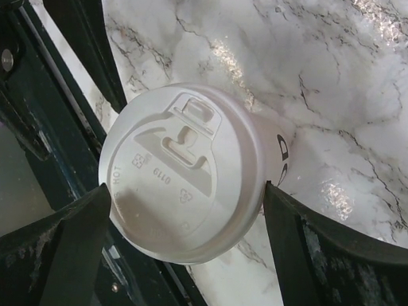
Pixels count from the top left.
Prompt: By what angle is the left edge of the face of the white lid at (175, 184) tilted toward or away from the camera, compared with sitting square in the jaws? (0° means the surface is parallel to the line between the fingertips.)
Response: 22° away

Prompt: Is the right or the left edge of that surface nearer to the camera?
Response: Right

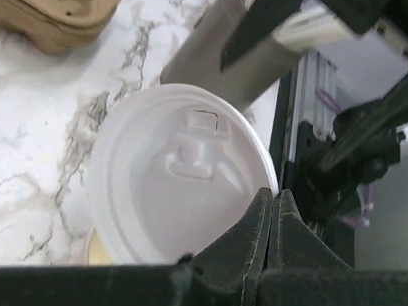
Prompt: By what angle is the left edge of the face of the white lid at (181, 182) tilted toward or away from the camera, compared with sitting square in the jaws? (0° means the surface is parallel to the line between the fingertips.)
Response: 11° away

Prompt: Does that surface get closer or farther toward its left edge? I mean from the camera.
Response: Farther

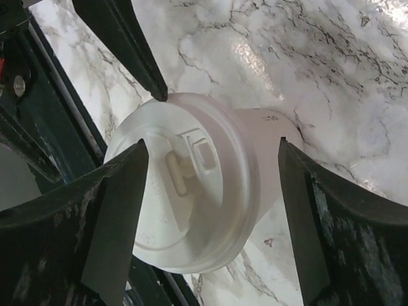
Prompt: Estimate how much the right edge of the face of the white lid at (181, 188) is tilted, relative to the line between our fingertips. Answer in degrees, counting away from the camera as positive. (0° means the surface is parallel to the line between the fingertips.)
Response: -31

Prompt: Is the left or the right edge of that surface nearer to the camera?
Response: Right

